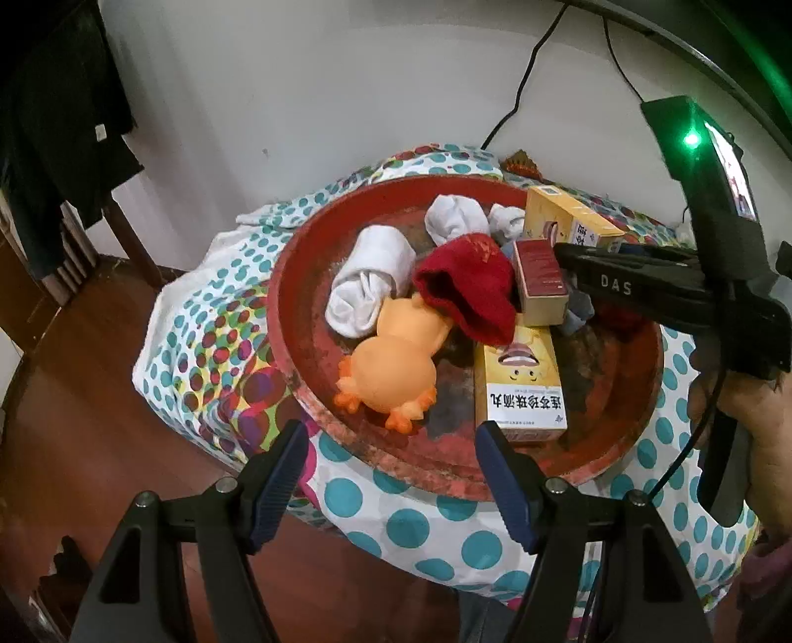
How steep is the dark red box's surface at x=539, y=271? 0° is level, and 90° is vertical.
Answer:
20°.
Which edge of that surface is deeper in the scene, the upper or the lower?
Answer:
Upper.
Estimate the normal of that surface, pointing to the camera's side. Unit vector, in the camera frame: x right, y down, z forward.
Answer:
x=-0.34, y=-0.49, z=-0.80
